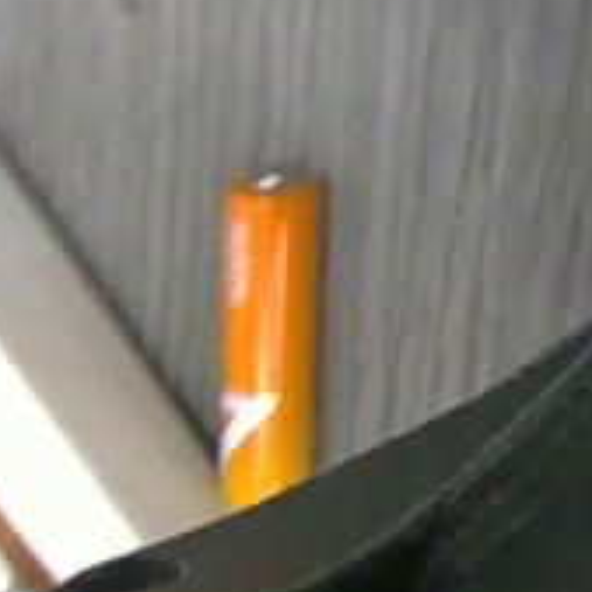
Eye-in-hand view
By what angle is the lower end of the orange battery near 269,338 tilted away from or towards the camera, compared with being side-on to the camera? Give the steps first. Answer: Ends: lower 269,504; upper 269,176
Axis, upper to lower (right, down, forward): [0.02, 0.94, 0.34]
Result: Away by 22 deg
